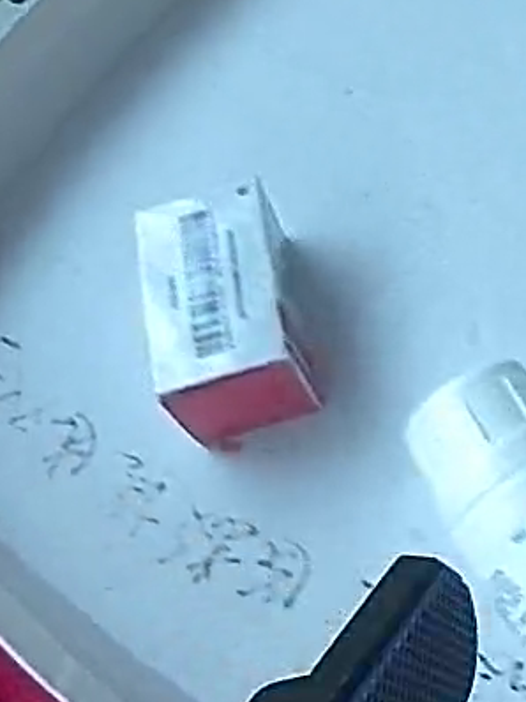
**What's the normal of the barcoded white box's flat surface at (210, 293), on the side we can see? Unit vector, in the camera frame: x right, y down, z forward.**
x=-0.25, y=-0.40, z=-0.88

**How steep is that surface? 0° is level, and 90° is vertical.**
2°

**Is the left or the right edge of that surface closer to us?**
right

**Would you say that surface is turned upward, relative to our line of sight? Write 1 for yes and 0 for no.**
1

